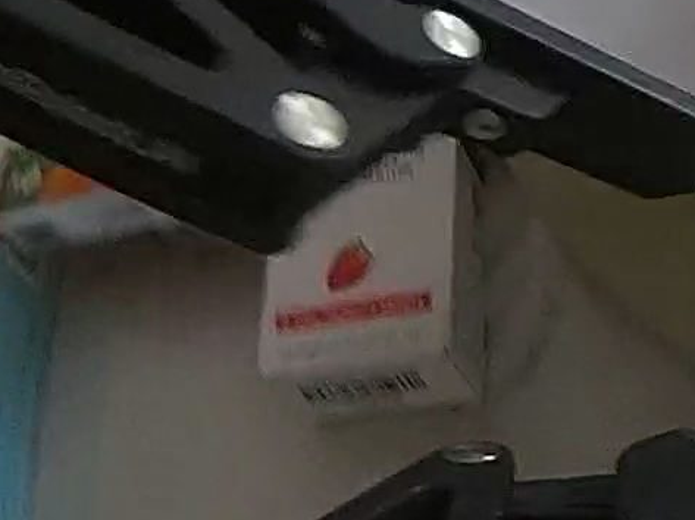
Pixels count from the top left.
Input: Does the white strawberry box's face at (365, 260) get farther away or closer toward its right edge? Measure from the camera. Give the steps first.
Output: Normal (right, down, forward): [-0.44, -0.48, -0.76]
Result: closer
